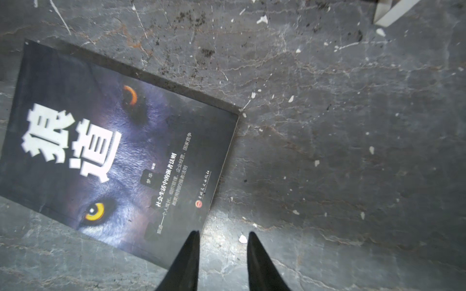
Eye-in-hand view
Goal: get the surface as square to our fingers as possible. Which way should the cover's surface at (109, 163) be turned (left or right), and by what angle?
turn it right by 4 deg
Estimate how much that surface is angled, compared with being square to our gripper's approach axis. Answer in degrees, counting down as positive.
-27
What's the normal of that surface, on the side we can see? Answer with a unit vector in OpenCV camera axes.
[-0.01, -0.01, -1.00]
